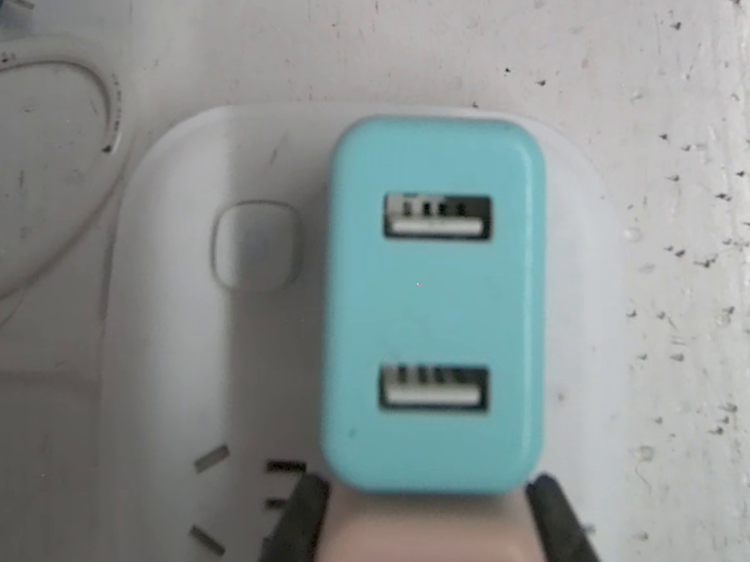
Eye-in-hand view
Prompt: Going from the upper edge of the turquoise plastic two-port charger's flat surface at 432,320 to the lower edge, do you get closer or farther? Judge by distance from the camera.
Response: Farther.

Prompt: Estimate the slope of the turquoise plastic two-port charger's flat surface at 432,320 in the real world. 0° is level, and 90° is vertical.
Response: 5°.

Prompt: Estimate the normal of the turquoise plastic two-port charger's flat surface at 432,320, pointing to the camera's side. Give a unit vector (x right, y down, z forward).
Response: (-0.04, 0.15, -0.99)

